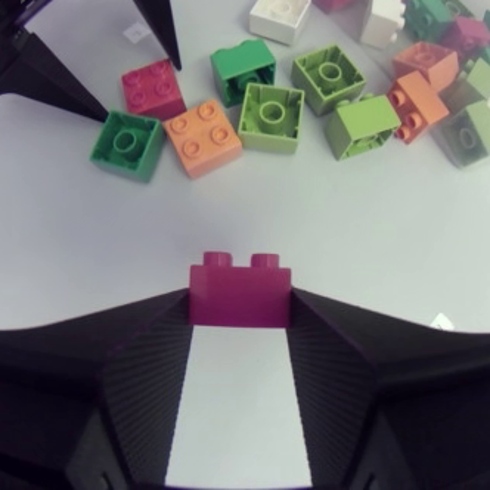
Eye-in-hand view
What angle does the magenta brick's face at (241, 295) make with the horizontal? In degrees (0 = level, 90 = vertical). 9°.
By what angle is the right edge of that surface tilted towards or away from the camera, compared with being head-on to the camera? 1° towards.
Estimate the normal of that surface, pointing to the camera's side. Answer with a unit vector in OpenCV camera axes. x=0.00, y=0.04, z=-1.00
